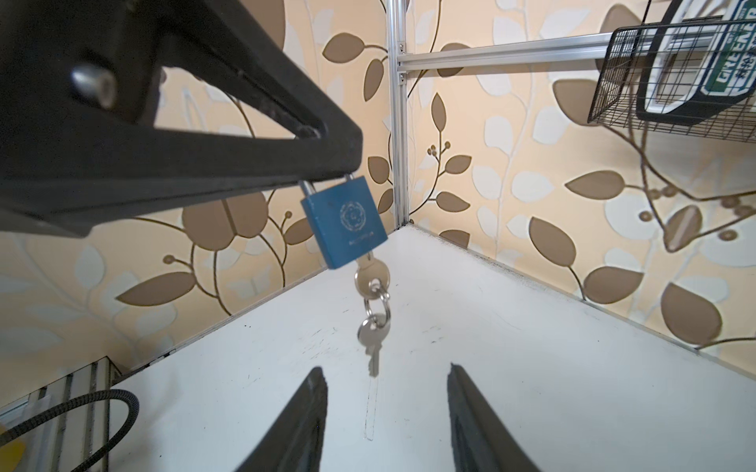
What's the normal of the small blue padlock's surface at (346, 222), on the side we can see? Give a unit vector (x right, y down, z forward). (0.49, -0.07, -0.87)
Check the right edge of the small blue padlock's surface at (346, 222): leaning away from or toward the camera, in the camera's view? away
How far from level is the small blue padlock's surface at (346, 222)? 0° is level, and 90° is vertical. 63 degrees
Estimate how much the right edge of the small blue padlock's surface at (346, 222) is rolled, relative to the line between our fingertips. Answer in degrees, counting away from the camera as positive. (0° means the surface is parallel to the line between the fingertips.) 31
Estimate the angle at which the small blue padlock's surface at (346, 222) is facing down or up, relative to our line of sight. 7 degrees up
